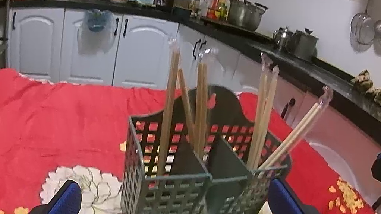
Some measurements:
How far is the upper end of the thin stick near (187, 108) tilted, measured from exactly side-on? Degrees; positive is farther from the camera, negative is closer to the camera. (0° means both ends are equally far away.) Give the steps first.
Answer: Ends: upper (179, 68); lower (194, 148)
Axis, lower to upper (right, down, forward): [-0.17, -0.95, -0.26]
Result: -16
